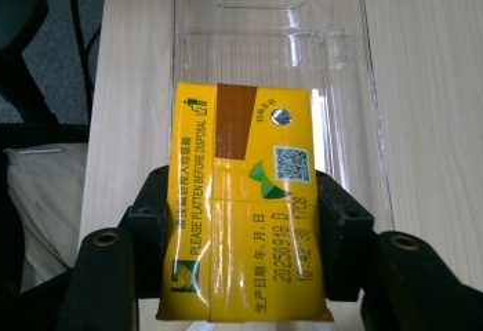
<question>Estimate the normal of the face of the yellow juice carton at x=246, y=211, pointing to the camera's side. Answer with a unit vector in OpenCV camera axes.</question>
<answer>(0.10, -0.28, -0.95)</answer>
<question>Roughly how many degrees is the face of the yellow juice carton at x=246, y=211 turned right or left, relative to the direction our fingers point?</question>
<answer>left by 1 degree</answer>
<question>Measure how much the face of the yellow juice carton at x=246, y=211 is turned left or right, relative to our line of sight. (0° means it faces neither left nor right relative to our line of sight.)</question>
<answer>right by 7 degrees</answer>
